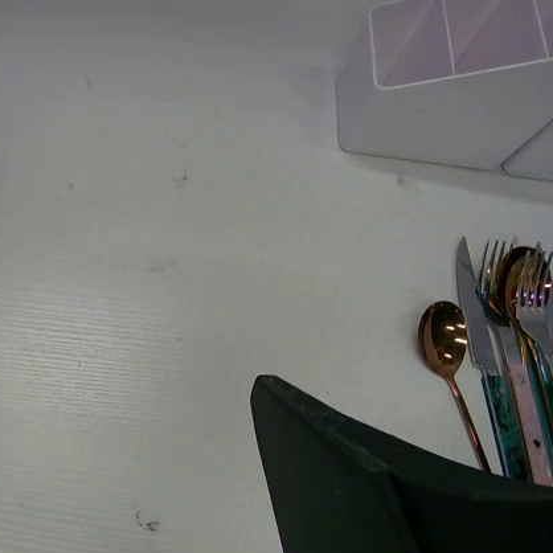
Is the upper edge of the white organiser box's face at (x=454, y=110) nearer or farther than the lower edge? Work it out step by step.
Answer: Normal (right, down, forward): [-0.02, 0.89, -0.46]
Result: Nearer
